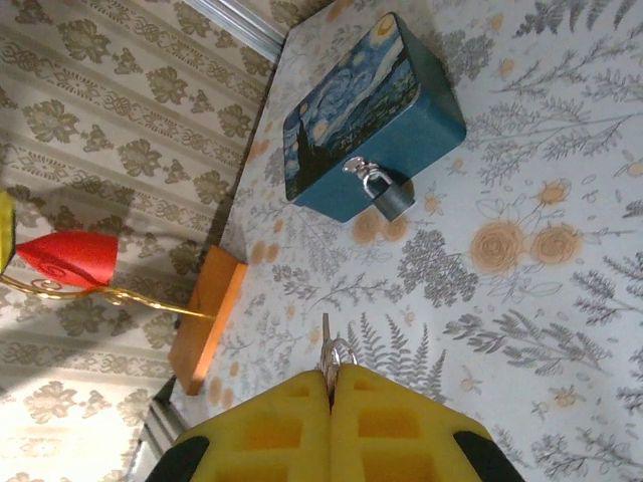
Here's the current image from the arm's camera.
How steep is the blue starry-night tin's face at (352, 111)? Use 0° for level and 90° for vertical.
1 degree
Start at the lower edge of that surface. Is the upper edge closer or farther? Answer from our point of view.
farther
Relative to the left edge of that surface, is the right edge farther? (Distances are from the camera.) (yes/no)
no
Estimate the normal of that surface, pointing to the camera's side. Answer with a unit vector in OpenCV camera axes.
(-0.75, -0.29, -0.60)
